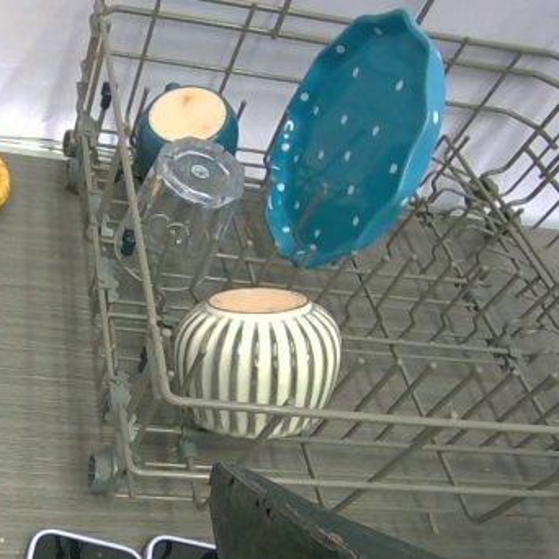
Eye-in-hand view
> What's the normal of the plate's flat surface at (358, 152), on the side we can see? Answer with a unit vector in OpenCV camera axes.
(-0.86, -0.22, -0.46)
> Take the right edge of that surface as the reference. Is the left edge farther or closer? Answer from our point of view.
farther
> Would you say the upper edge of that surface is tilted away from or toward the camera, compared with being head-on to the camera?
away
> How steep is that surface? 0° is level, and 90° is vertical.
85 degrees
